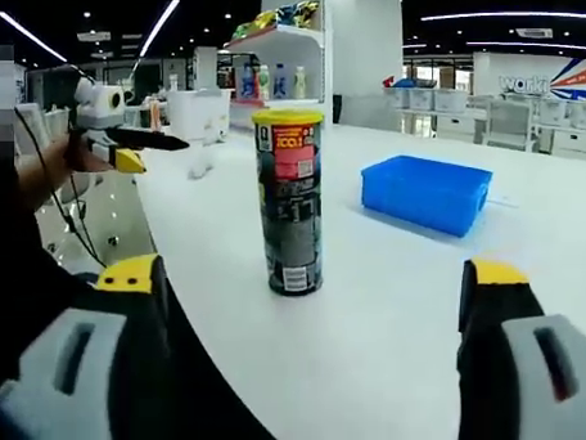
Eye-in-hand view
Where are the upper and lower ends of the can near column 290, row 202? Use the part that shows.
column 289, row 109 and column 294, row 295
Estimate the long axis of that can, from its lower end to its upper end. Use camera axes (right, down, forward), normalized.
(-0.02, -0.88, -0.48)
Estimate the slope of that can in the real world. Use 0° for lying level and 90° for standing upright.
89°
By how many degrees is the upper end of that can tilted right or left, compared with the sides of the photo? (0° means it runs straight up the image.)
2° left
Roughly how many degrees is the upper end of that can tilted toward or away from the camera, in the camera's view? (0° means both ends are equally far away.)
28° toward
